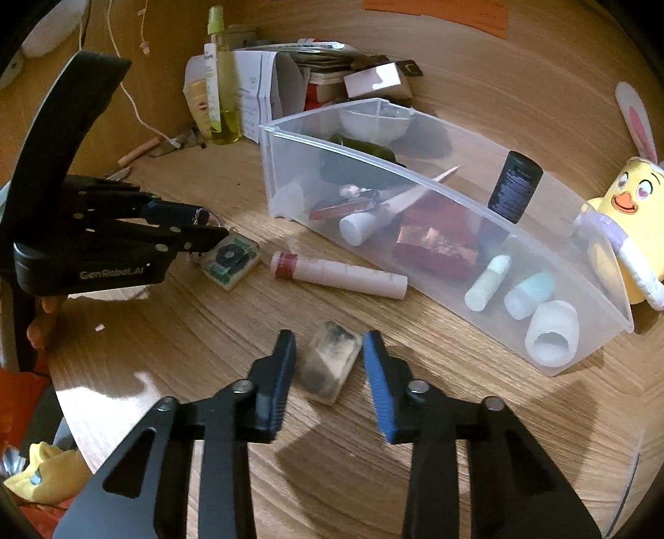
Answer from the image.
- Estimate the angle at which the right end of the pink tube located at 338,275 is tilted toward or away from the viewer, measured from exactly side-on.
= toward by 2 degrees
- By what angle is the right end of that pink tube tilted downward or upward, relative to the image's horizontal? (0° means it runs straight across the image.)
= down by 11 degrees
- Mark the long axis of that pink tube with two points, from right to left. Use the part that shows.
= 407,289 and 270,262
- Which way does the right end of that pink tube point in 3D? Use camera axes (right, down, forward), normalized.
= [0.98, 0.19, -0.06]
